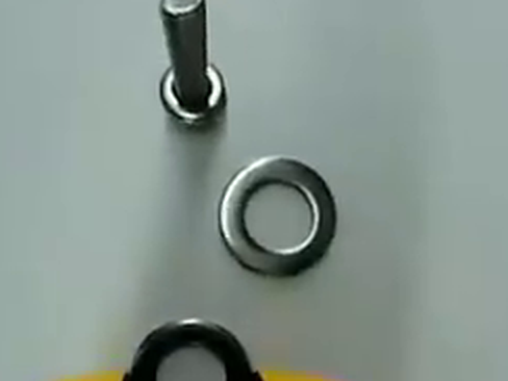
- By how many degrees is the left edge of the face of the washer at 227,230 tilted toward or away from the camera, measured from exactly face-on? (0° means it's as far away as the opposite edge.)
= 0°
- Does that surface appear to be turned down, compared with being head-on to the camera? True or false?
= false
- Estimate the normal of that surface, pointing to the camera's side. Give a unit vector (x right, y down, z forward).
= [0.05, -0.23, -0.97]
